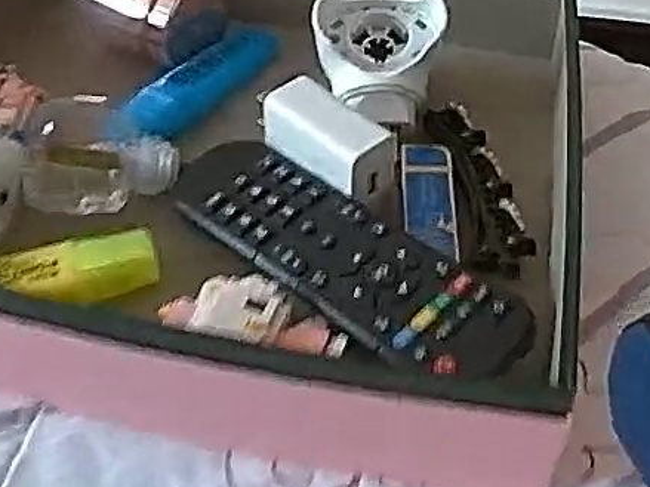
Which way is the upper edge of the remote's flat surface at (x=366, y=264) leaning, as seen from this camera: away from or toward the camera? away
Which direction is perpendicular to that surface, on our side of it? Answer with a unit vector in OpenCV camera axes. x=-0.11, y=-0.69, z=-0.72
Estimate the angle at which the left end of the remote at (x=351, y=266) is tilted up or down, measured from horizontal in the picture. 33° up
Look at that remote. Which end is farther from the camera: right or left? left
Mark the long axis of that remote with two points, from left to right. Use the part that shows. (x=189, y=160) and (x=514, y=369)
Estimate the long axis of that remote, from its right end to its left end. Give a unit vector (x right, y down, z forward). x=-0.71, y=-0.46, z=0.54
